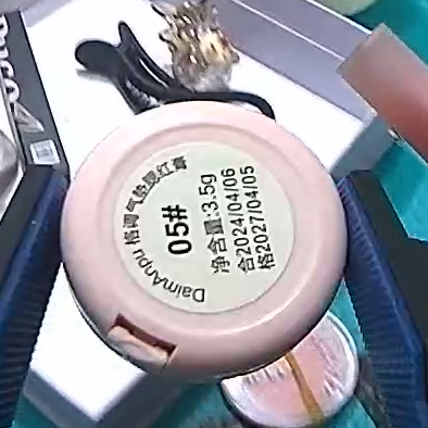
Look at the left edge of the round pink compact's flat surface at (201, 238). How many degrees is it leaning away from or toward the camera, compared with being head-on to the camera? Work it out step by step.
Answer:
Normal (right, down, forward): x=0.11, y=-0.31, z=-0.94
Result: toward by 6 degrees
